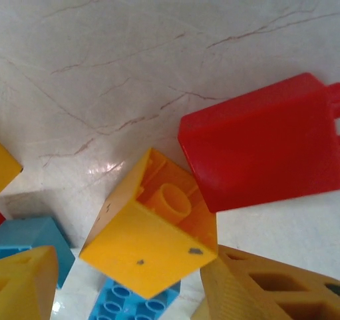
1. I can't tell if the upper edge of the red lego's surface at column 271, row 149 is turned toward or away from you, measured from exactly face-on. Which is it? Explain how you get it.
Normal (right, down, forward): x=-0.11, y=0.44, z=-0.89
Result: Toward.
